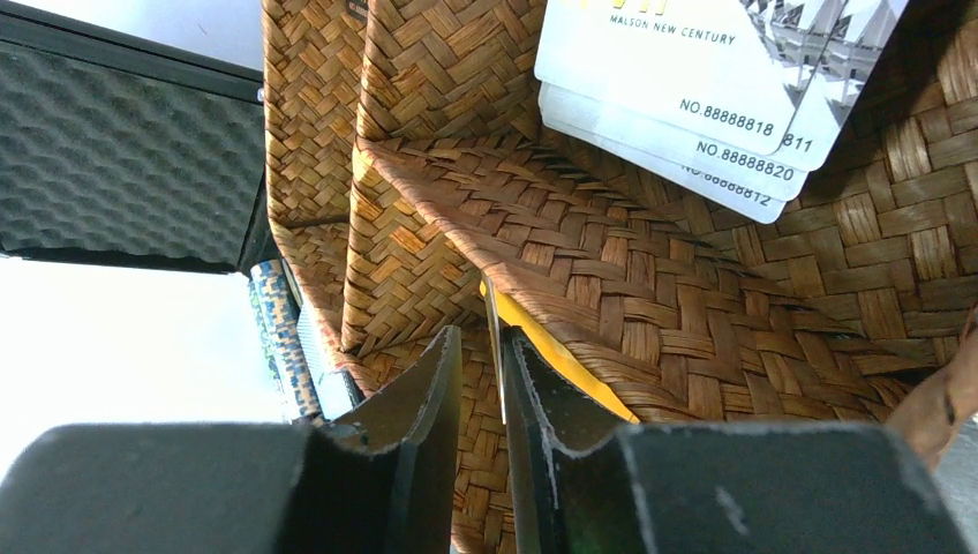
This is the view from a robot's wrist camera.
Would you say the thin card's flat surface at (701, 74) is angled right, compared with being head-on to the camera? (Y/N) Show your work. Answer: Normal (right, down, forward): x=-0.80, y=0.21, z=-0.57
Result: N
